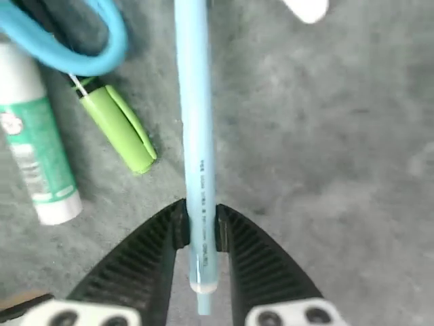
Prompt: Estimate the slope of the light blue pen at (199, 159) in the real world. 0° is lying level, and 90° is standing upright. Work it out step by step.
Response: Ends: lower (206, 314); upper (192, 0)
Axis, upper to lower (right, down, forward): x=0.03, y=0.96, z=0.28
Up: x=-0.04, y=0.43, z=-0.90
Result: 9 degrees.

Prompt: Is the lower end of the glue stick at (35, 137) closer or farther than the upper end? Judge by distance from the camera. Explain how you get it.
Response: Ends: lower (59, 223); upper (10, 42)
Axis, upper to lower (right, down, forward): x=0.01, y=0.90, z=0.43
Result: Farther.

